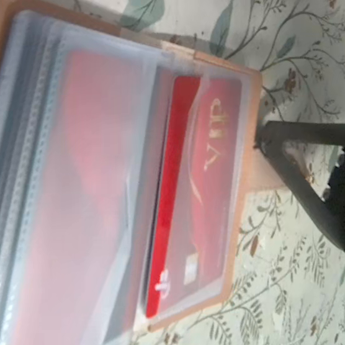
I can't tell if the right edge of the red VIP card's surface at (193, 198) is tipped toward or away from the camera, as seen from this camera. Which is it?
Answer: away
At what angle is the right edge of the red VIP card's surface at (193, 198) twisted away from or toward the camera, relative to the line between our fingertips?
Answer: 46° away
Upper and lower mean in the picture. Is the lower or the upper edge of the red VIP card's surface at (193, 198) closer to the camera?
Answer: upper
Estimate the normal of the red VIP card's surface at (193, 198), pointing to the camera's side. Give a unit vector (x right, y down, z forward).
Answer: (0.74, 0.27, -0.61)
